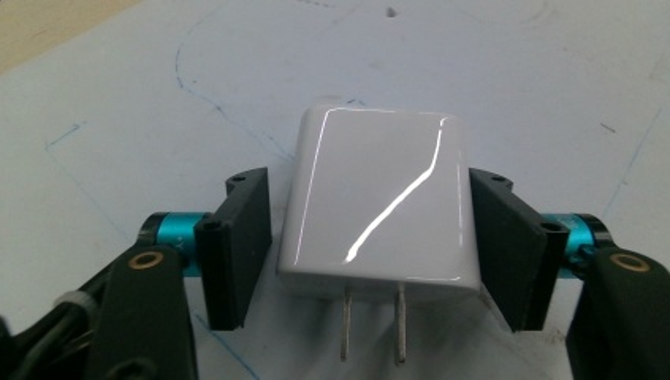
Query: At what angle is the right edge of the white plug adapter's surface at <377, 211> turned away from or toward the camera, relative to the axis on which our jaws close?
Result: 1° away.
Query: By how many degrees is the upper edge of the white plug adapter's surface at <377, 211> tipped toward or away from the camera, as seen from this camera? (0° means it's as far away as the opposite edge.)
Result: 22° away.
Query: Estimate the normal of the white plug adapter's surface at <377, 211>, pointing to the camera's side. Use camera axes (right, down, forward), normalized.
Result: (0.01, -0.43, -0.90)
